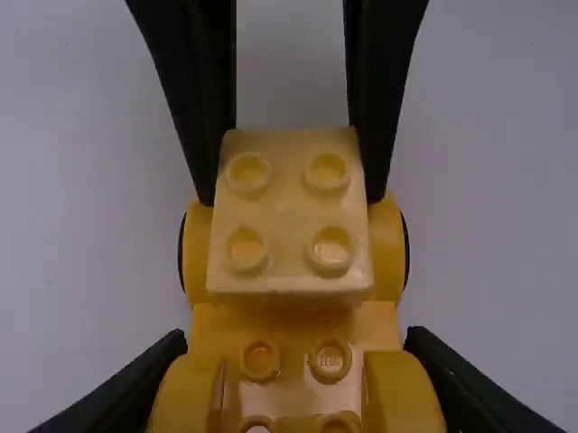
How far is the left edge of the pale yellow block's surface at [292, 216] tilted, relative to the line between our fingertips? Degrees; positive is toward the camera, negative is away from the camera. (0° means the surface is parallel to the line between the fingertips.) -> -4
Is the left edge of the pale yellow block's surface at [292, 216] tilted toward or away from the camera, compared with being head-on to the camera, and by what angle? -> Away by 5°.
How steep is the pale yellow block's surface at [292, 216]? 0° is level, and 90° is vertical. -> 10°.
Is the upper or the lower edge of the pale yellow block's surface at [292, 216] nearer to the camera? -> Lower.
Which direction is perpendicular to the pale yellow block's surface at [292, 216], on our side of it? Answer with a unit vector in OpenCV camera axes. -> (-0.09, -0.43, -0.90)
